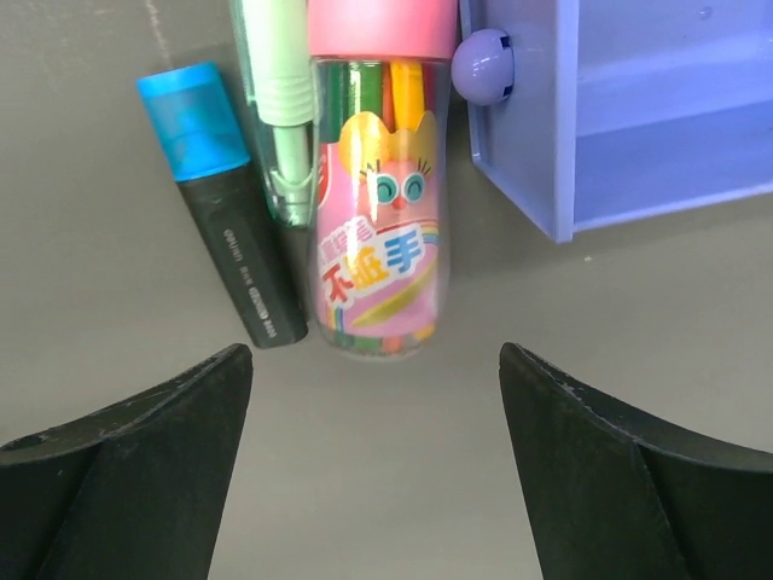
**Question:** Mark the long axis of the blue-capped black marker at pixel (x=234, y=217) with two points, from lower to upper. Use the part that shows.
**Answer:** (x=289, y=344) and (x=170, y=71)

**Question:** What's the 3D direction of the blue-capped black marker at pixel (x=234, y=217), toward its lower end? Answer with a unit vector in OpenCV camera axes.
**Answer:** x=0.25, y=0.84, z=0.47

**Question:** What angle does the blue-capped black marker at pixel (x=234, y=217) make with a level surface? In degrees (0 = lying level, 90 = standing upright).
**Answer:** 1°

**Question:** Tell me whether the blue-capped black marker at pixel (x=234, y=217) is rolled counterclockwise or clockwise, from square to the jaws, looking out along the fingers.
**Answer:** CCW

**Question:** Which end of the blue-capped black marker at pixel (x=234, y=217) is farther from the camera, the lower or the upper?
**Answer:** Lower

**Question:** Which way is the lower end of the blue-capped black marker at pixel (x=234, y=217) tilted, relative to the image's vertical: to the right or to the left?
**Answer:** Right

